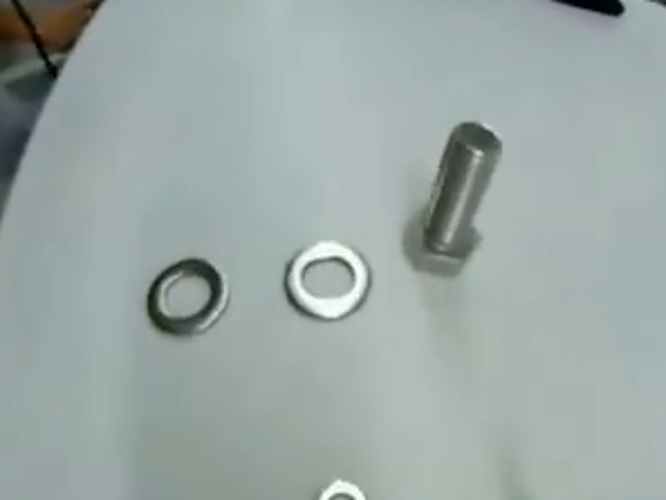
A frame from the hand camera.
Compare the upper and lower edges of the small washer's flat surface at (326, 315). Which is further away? the upper edge
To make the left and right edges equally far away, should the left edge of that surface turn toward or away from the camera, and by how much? 0°
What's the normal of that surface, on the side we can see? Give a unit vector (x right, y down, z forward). [0.02, -0.58, -0.81]
